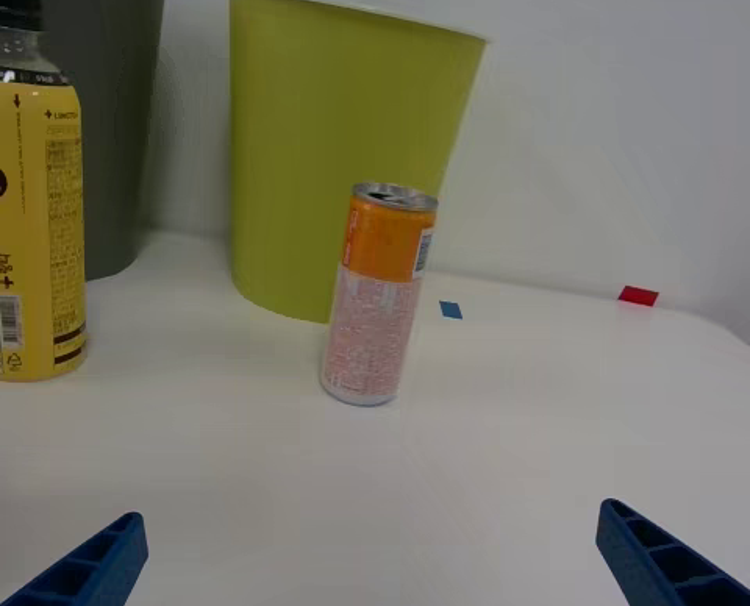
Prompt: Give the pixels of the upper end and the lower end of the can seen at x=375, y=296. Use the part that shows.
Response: x=393, y=184 and x=357, y=406

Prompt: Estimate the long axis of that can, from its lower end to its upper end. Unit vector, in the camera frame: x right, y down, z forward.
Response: (0.15, -0.91, -0.39)

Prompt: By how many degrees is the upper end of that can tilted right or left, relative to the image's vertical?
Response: right by 9 degrees

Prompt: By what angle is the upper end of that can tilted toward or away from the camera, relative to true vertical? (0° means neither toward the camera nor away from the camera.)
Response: toward by 1 degree

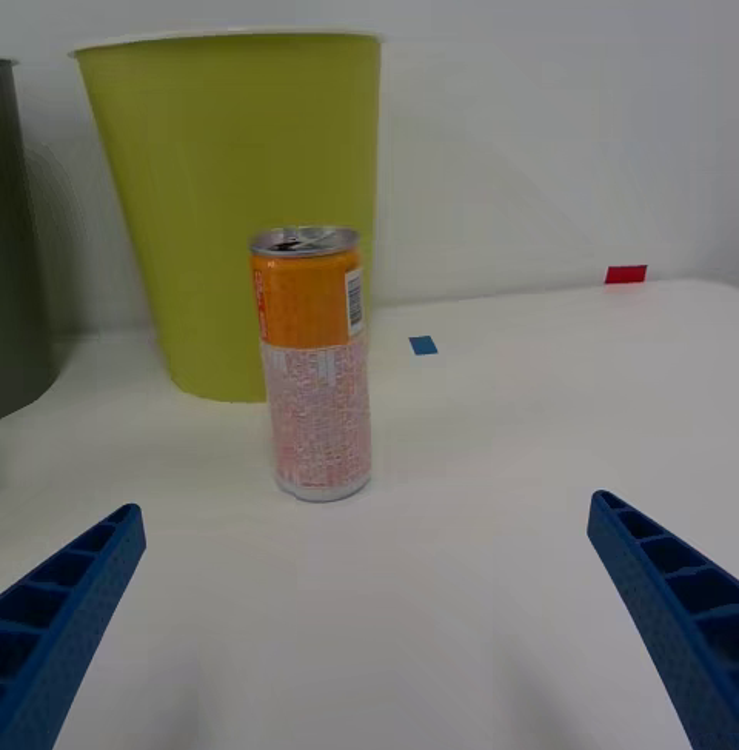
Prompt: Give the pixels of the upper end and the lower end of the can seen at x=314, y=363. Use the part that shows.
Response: x=304, y=226 and x=325, y=501

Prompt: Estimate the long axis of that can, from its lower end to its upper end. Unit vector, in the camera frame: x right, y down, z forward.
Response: (-0.03, -0.89, -0.45)

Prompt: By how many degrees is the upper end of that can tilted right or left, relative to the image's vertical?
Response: left by 4 degrees

